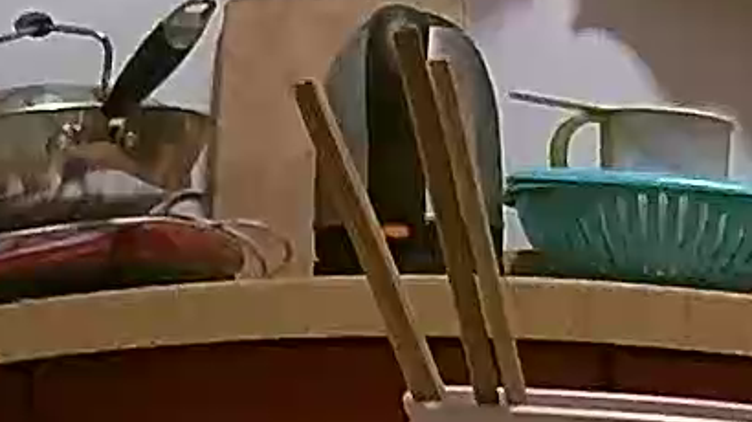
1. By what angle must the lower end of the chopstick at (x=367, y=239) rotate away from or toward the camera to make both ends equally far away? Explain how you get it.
Ends: lower (x=430, y=404); upper (x=302, y=78)
Axis, upper to lower (right, down, forward): x=0.33, y=0.93, z=0.16
Result: Turn it 11° toward the camera
